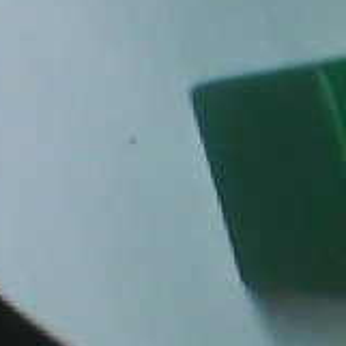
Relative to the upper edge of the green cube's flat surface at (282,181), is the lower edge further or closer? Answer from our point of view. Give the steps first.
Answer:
Normal (right, down, forward): x=-0.85, y=0.20, z=-0.50
Result: further
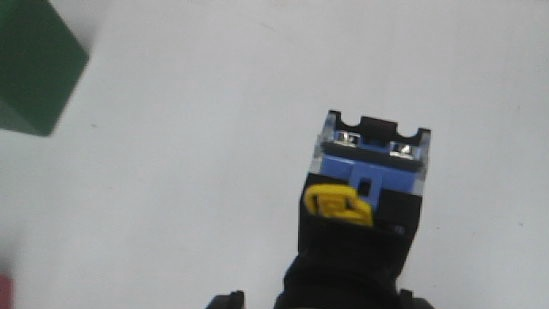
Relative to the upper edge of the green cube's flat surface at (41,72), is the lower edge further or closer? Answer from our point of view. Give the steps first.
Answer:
Normal (right, down, forward): x=0.94, y=0.19, z=-0.27
Result: further
